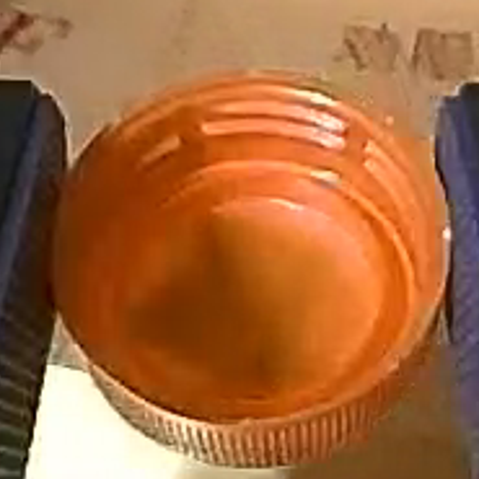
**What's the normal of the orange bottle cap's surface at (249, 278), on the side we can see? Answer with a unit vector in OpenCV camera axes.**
(-0.04, -0.36, -0.93)

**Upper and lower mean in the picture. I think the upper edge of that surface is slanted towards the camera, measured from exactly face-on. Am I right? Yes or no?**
No

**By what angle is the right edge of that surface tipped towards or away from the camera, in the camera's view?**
Towards by 2 degrees

